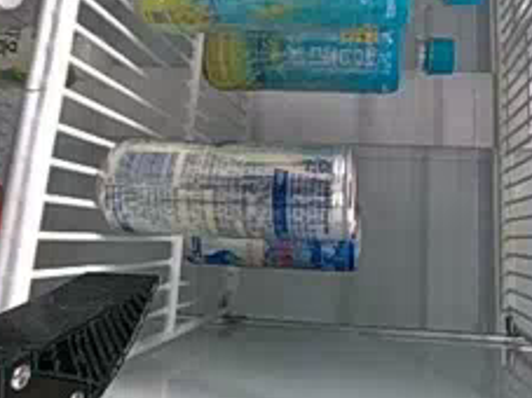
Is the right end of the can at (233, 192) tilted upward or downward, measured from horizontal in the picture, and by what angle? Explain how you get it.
Ends: right (358, 199); left (96, 185)
Result: 3 degrees downward.
